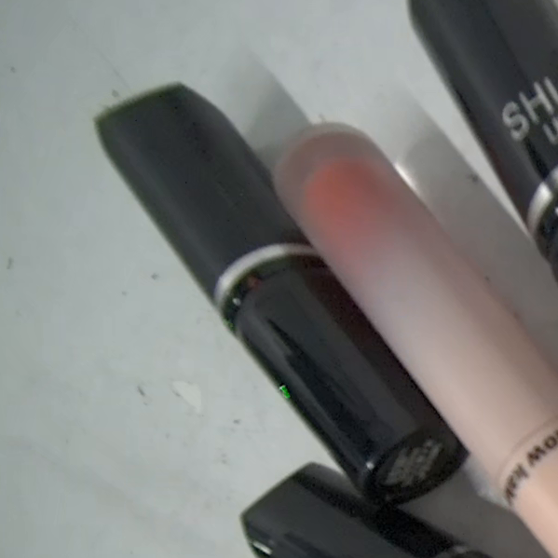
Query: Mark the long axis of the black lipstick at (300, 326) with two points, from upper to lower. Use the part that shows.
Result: (136, 96) and (420, 495)
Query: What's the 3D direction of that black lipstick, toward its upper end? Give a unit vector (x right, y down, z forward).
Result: [-0.39, -0.67, 0.63]
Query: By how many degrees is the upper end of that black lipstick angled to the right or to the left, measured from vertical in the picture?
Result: To the left by 35 degrees.
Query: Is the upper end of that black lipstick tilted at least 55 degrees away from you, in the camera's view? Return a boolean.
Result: False
